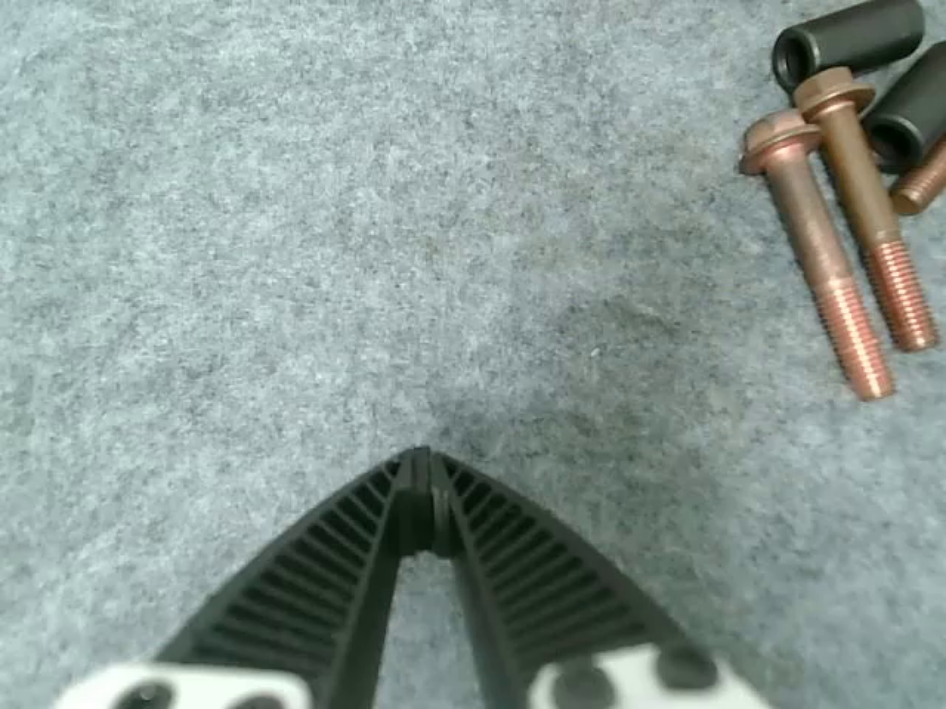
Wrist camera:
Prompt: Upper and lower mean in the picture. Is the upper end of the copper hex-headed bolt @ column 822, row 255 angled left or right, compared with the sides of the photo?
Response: Left

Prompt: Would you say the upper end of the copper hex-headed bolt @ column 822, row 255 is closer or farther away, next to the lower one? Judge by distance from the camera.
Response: Farther away

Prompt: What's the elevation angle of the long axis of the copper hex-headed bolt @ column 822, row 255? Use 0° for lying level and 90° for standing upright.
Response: 4°

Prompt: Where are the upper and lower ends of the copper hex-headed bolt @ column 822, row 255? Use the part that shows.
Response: column 767, row 116 and column 877, row 398

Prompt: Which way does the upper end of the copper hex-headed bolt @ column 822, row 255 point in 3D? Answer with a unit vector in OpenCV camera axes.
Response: (-0.24, -0.95, 0.22)

